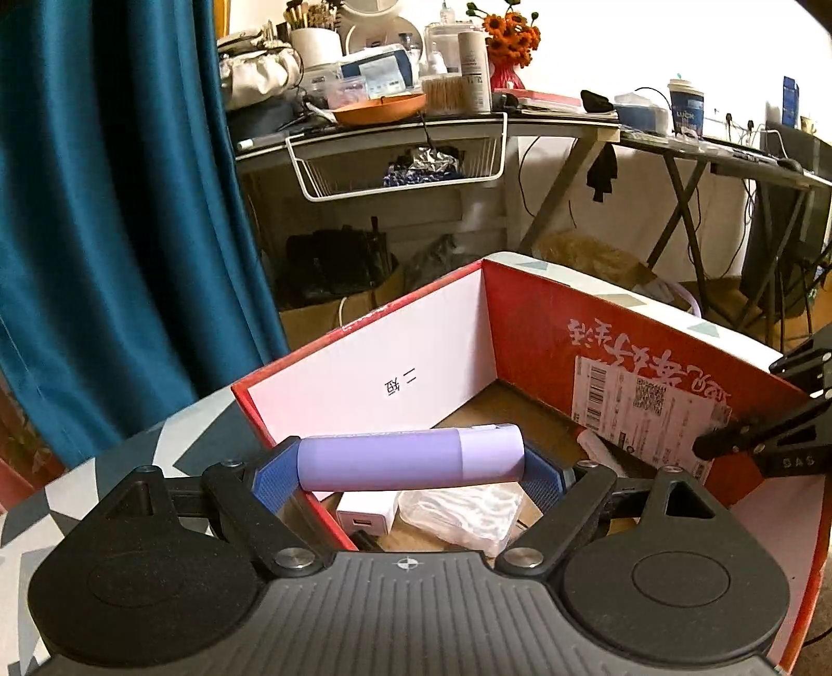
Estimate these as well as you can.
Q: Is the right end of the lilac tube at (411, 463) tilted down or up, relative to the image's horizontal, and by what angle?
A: 4° up
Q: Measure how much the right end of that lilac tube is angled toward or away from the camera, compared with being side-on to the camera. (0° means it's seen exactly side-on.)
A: 4° toward the camera
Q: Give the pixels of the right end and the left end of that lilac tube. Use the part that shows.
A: (524, 451) and (297, 469)
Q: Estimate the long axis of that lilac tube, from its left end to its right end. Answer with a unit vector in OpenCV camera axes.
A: x=1.00, y=-0.09, z=-0.02
